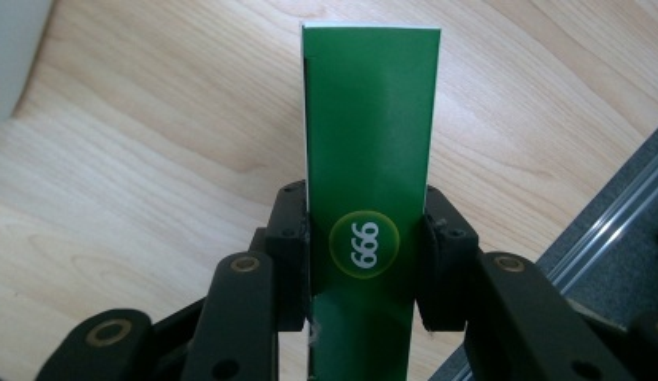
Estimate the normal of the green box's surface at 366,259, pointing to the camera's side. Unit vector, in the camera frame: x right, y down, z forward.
(0.01, 0.24, -0.97)
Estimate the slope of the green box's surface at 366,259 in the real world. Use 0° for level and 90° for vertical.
3 degrees
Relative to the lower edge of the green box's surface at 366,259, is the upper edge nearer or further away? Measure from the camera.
Nearer
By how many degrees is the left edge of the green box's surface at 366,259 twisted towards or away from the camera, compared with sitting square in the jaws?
0 degrees
